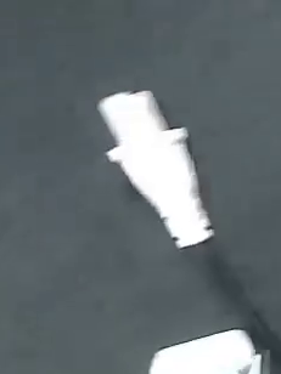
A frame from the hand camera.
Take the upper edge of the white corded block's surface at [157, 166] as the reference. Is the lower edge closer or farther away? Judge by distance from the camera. Closer
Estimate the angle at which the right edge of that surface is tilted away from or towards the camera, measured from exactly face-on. 5 degrees towards the camera
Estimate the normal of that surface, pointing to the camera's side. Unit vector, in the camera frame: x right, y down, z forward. (-0.12, -0.11, -0.99)
